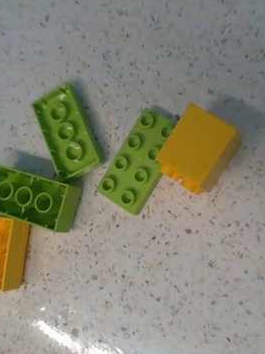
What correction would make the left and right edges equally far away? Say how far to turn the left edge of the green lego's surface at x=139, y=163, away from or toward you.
Turn it toward me by 20 deg.
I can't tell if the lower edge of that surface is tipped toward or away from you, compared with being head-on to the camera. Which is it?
Toward me.
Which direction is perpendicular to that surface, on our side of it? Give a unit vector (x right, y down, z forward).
x=-0.35, y=-0.16, z=-0.92
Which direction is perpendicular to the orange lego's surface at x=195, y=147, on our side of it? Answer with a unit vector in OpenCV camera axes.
x=-0.33, y=-0.14, z=-0.93
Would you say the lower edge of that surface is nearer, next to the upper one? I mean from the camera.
Yes.
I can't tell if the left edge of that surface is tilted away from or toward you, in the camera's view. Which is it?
Away from me.
